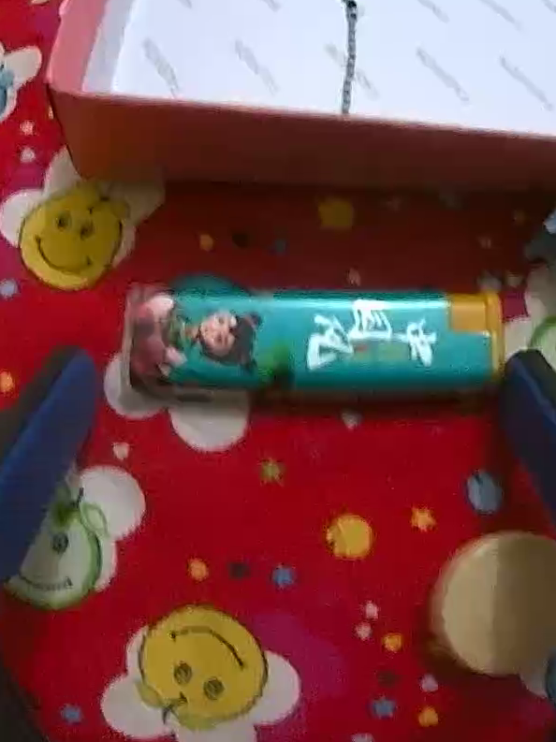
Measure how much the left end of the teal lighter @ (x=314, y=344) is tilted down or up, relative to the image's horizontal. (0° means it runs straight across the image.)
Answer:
Up by 1 deg.
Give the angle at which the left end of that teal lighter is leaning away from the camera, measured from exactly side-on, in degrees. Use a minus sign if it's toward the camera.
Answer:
-4
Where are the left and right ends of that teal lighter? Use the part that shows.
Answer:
(x=125, y=335) and (x=503, y=342)
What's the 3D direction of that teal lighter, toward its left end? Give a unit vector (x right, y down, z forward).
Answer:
(-1.00, -0.03, 0.00)
